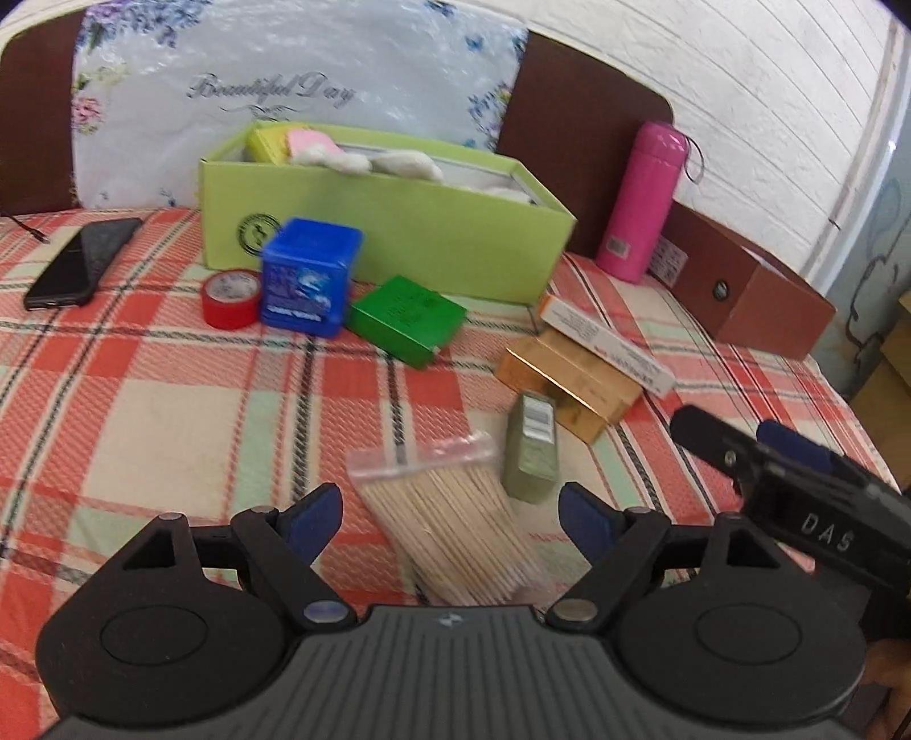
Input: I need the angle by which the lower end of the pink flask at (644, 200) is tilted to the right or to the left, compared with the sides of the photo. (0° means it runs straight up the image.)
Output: 18° to the left
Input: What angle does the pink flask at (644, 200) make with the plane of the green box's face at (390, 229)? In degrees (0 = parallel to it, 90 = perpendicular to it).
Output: 9°
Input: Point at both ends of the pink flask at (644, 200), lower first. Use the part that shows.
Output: (617, 277) and (668, 124)
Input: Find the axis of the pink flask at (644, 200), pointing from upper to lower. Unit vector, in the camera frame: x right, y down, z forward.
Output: [-0.20, 0.80, 0.56]
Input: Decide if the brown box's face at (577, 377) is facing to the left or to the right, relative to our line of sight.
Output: to the right
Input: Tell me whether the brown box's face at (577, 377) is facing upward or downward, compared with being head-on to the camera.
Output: upward
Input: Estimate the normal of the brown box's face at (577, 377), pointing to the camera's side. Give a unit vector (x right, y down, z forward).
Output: [0.26, -0.74, -0.63]
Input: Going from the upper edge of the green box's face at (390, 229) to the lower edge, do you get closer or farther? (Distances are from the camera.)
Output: farther
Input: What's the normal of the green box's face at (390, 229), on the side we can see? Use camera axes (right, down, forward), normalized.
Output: [0.14, 0.71, -0.69]
